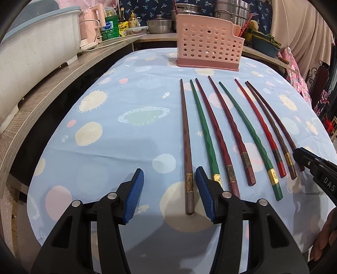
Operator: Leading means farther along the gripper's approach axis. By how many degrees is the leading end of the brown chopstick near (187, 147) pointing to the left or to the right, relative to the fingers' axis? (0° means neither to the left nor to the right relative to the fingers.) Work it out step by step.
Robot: Ends: upper (180, 79); lower (189, 215)
Axis, lower to upper (right, down, forward): x=0.03, y=-0.78, z=0.63
Fingers: x=-0.01, y=-0.27, z=0.96
Result: 2° right
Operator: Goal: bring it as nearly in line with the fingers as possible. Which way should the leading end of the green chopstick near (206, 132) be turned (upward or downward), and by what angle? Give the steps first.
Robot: Ends: upper (190, 79); lower (217, 185)
Axis, lower to upper (right, down, forward): x=-0.01, y=-0.78, z=0.63
Fingers: x=-0.01, y=-0.27, z=0.96
Result: Turn it 36° down
